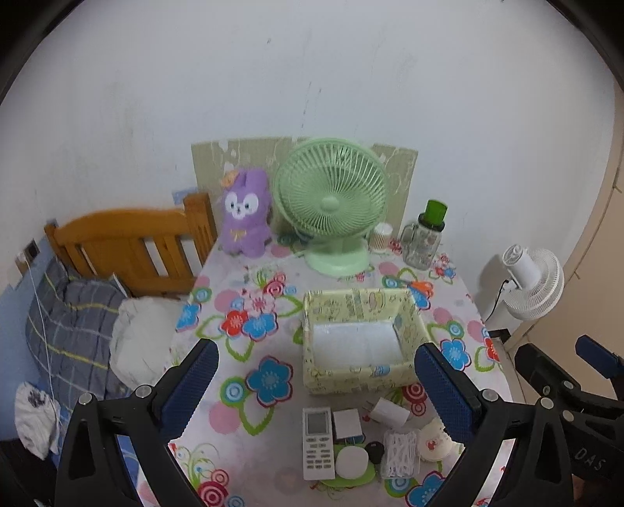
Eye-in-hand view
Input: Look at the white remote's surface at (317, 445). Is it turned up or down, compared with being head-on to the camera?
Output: up
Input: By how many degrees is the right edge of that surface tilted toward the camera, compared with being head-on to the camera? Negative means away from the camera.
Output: 4
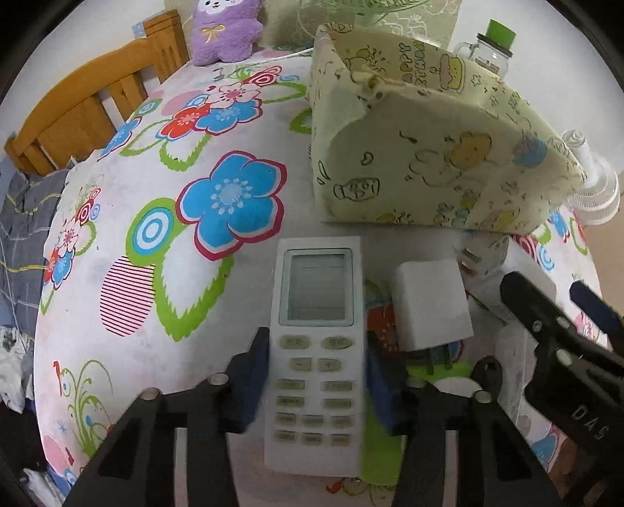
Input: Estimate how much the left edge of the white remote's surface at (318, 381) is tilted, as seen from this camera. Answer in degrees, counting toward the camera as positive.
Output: -6
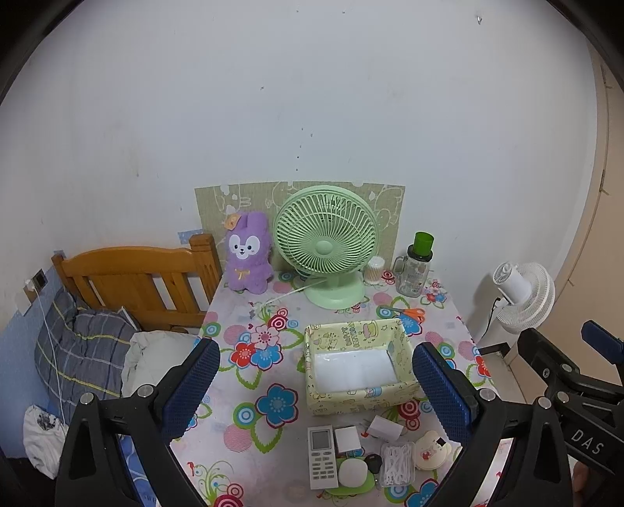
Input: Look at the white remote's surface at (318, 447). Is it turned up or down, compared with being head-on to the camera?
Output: up
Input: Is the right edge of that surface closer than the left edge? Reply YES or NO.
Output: YES
